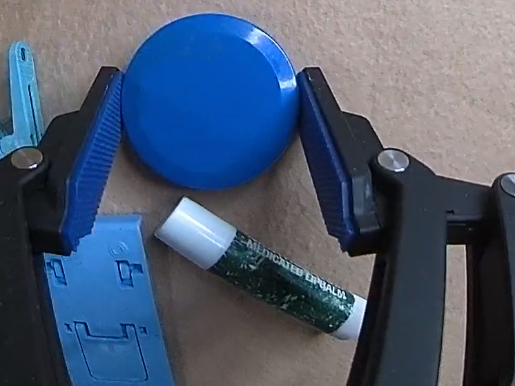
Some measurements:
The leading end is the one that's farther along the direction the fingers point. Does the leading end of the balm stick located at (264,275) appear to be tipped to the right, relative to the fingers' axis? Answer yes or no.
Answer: no
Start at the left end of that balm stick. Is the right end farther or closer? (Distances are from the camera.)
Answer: farther
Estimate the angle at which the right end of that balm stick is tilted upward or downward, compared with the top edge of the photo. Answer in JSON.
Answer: {"direction": "down", "degrees": 29}
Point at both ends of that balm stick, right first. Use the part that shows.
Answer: (365,325) and (167,215)
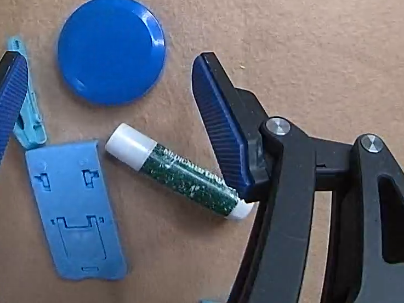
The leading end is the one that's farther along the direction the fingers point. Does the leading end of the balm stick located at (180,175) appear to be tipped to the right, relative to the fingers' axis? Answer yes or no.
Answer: no
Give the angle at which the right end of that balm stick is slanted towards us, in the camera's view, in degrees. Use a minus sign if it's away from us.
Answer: -6
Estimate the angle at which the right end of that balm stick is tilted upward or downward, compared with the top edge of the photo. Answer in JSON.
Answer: {"direction": "down", "degrees": 30}
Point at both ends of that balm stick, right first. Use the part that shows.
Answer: (249,213) and (112,133)
